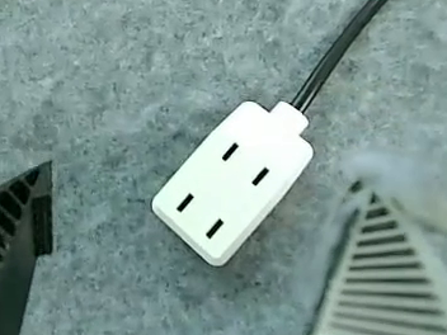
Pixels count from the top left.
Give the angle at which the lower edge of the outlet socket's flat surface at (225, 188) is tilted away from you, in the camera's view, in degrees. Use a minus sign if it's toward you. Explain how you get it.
Normal (right, down, forward): (-0.03, -0.15, -0.99)
Result: -7

